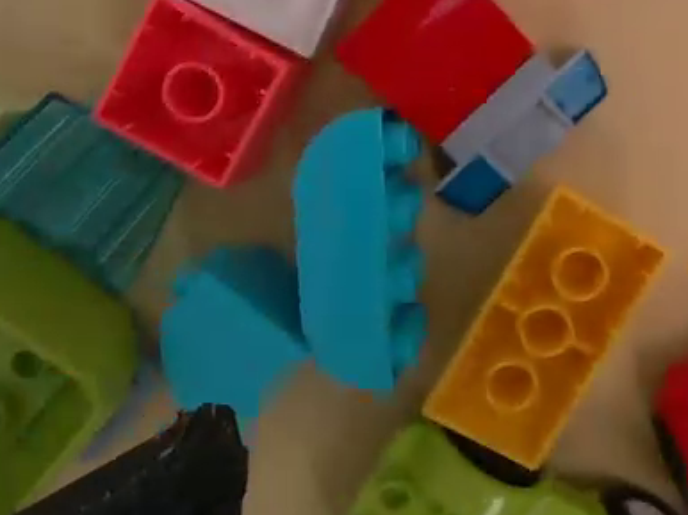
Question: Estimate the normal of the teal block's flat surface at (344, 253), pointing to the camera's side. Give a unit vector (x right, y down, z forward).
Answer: x=-0.24, y=0.25, z=-0.94

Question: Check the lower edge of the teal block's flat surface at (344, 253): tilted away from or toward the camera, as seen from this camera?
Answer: away from the camera

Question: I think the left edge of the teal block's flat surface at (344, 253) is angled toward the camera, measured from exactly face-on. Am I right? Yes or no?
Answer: no

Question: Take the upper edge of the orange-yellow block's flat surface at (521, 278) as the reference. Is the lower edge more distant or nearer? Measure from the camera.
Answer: more distant

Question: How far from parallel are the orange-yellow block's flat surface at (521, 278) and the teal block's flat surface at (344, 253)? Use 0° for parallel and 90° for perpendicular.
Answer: 1°

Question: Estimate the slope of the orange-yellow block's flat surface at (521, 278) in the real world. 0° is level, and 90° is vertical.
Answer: 2°

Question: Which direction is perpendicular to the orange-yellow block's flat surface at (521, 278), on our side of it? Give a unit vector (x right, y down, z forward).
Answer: x=-0.24, y=0.26, z=-0.93

